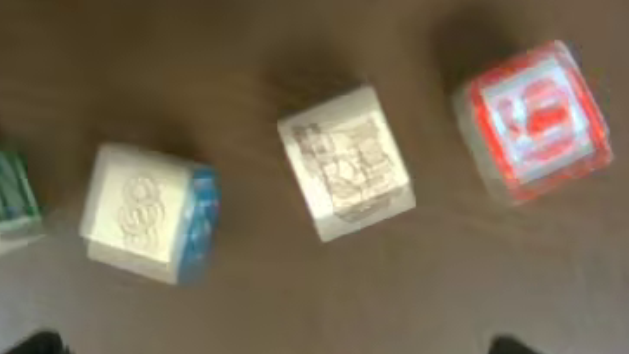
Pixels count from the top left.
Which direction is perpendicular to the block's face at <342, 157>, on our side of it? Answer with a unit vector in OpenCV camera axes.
(-0.06, 0.05, -1.00)
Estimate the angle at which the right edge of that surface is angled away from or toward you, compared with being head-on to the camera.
Toward me by 1°.
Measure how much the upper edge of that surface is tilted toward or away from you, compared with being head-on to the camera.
Toward me by 1°.
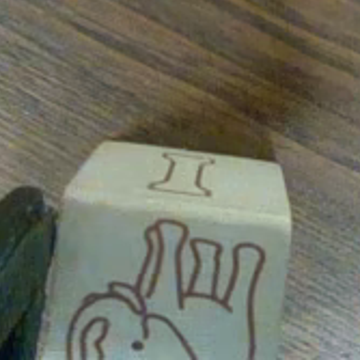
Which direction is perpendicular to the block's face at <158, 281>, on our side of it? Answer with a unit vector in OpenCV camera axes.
(-0.05, 0.09, -0.99)
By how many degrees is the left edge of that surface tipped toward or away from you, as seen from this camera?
Away from me by 5°.
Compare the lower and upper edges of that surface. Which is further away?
The lower edge.
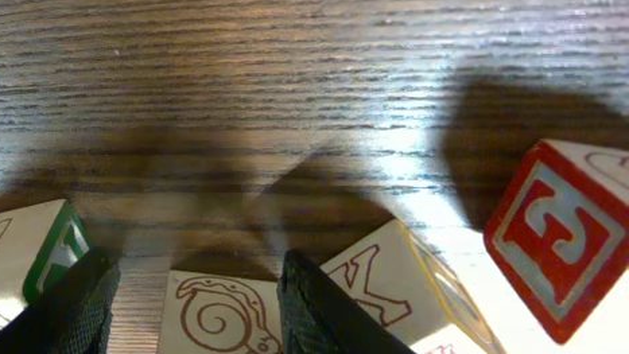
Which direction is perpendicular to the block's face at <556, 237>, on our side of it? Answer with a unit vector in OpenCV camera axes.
(-0.95, -0.13, -0.28)
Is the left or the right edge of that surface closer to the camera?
The right edge.
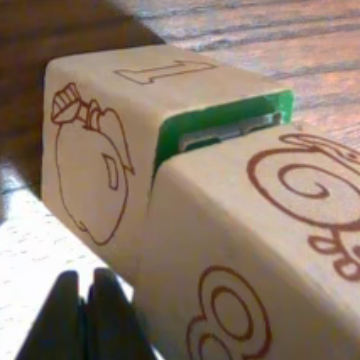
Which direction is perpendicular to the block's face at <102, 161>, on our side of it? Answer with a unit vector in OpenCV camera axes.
(-0.69, 0.23, -0.69)
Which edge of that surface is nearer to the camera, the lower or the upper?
The upper edge.
